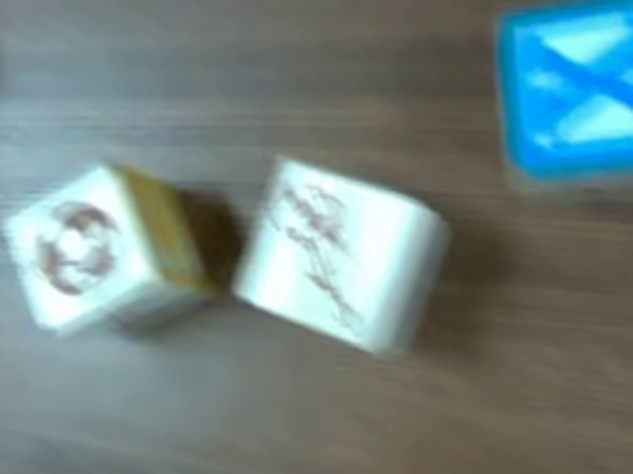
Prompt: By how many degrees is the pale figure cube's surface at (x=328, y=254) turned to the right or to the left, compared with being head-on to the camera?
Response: 13° to the left

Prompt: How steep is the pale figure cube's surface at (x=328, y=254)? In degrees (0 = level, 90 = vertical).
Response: 1°

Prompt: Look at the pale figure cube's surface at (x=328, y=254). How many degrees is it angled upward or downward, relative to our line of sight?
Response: 4° upward

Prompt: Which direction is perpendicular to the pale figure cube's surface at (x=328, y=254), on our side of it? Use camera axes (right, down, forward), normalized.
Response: (-0.25, -0.09, -0.96)

